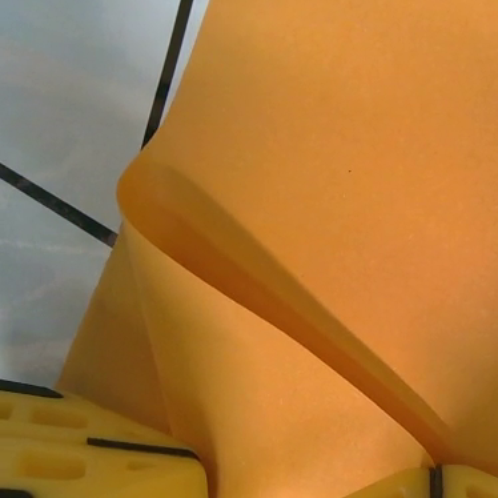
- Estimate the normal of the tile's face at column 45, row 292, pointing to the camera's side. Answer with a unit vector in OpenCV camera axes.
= (-0.67, -0.03, -0.74)
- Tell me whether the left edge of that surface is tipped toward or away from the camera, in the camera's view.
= away
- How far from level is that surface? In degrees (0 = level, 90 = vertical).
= 0 degrees
